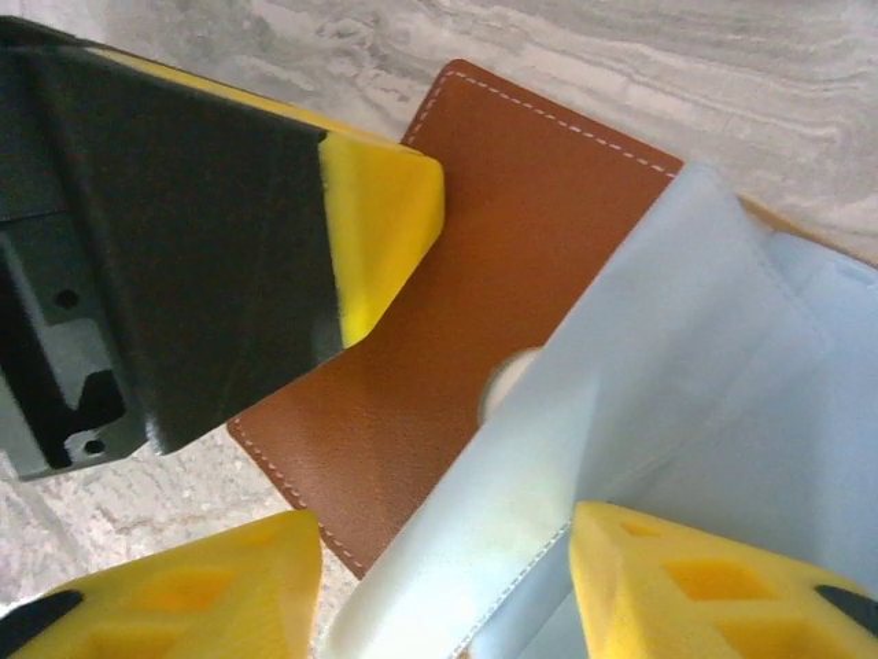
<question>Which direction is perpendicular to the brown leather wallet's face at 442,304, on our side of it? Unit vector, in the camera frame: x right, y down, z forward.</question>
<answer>[-0.43, -0.06, -0.90]</answer>
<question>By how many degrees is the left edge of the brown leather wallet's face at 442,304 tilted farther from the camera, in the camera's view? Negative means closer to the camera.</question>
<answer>25</answer>
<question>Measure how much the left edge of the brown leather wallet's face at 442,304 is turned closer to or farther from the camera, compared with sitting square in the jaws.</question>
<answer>25° farther</answer>
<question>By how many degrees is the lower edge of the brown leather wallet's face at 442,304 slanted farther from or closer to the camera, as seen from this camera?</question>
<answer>6° closer</answer>
